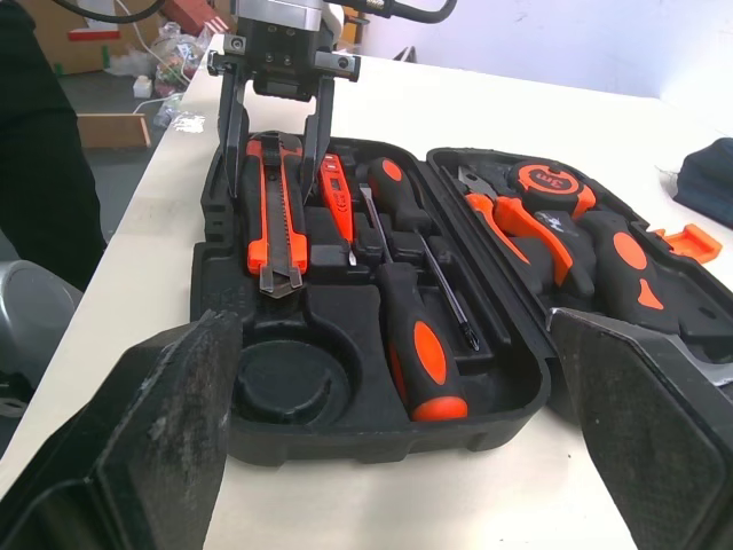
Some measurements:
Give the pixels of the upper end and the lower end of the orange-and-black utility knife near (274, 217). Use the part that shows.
(269, 134) and (278, 297)
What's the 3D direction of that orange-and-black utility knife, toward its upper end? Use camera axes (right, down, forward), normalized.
(-0.17, -0.71, 0.69)
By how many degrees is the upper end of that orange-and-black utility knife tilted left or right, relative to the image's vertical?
3 degrees left.
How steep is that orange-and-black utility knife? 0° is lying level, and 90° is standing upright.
5 degrees.
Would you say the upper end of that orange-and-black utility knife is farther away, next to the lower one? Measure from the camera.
Yep.
